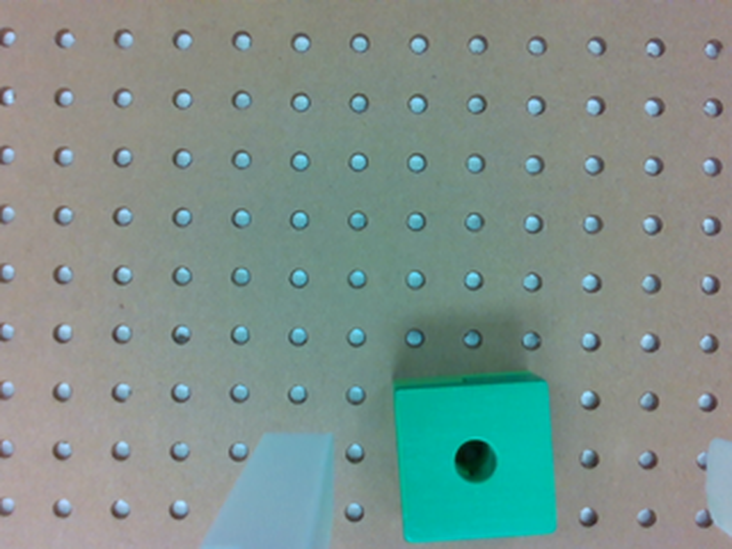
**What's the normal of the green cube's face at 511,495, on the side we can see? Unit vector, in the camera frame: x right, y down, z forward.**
x=0.01, y=-0.01, z=-1.00

